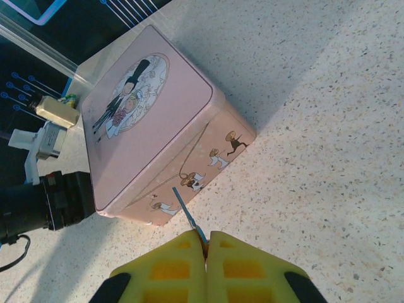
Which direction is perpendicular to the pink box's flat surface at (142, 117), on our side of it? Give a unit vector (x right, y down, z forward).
(-0.59, -0.39, -0.70)
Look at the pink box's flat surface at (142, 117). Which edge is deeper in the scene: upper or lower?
Upper
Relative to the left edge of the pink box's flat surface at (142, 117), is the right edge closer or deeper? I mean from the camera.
Closer
